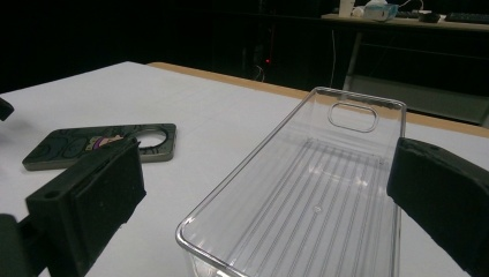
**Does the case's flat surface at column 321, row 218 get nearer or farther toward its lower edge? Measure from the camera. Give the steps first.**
Normal (right, down, forward): [0.02, -0.85, -0.52]
Result: Nearer.

